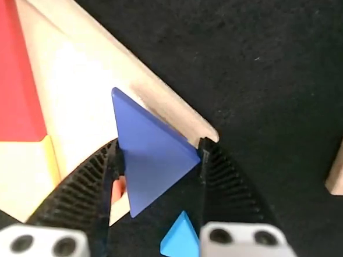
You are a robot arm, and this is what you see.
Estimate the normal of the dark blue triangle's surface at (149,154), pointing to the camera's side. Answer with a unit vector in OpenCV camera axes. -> x=-0.05, y=0.50, z=-0.86
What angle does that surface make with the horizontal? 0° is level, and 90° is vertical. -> 7 deg
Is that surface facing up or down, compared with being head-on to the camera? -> Down
